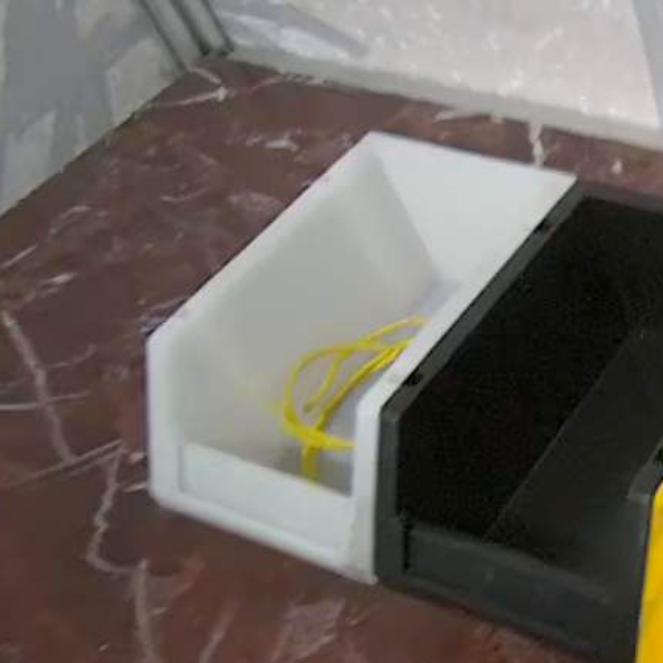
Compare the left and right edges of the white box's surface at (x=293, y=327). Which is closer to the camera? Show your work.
Normal (right, down, forward): (0.62, 0.12, -0.77)
Result: the left edge

